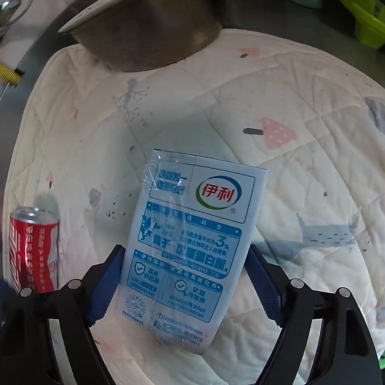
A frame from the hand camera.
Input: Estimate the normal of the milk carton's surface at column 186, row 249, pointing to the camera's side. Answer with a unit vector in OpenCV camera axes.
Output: (-0.31, -0.16, -0.94)
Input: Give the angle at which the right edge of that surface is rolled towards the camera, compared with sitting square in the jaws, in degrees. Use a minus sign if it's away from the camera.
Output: 21
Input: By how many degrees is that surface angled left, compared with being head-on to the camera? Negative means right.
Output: 20
